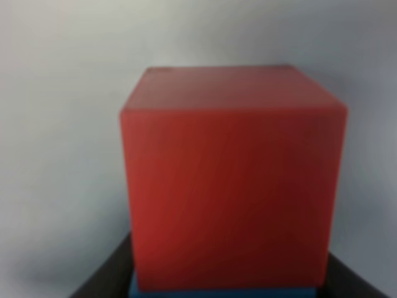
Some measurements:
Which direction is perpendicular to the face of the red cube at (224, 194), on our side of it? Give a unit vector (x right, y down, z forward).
x=0.02, y=0.42, z=-0.91
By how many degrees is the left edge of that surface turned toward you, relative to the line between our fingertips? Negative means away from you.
1
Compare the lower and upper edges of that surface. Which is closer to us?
upper
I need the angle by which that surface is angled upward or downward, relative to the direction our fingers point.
down by 2°
